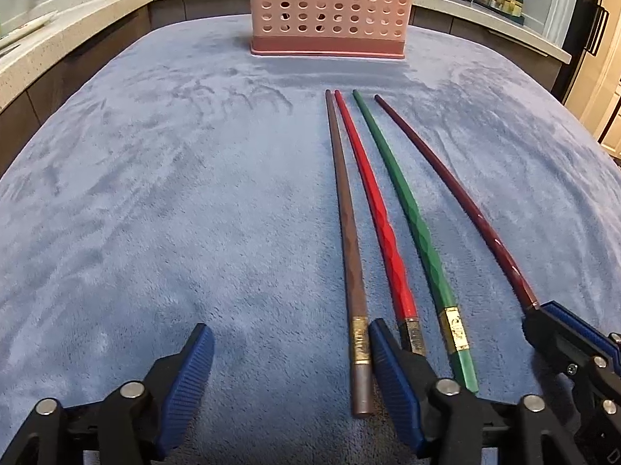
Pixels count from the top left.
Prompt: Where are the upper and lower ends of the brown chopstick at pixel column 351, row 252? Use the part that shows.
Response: column 327, row 89 and column 363, row 416

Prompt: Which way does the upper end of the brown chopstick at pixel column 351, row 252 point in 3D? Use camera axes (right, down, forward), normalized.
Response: x=-0.02, y=-0.78, z=0.63

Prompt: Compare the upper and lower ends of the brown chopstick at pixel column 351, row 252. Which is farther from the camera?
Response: upper

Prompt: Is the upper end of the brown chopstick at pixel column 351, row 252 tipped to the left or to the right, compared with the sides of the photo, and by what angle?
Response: left by 6°

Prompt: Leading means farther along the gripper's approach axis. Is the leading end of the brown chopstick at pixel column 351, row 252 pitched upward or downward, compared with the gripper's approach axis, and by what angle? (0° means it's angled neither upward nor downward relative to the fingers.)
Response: up by 38°

